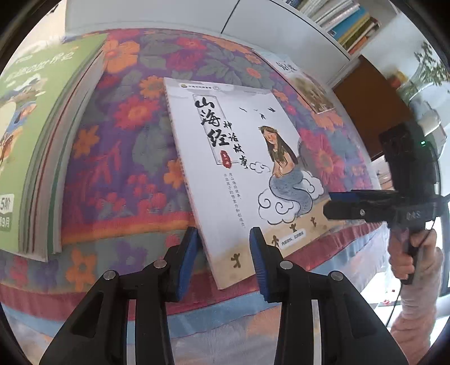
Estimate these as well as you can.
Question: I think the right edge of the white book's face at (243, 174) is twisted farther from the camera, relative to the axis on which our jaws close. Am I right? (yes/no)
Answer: yes

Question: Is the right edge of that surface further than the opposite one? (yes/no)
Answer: yes

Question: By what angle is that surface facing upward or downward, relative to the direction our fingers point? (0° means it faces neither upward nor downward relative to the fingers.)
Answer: 39° up

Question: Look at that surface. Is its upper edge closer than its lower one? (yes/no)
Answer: no

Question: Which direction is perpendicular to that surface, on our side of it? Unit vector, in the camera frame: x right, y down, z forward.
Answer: (0.37, -0.40, -0.84)

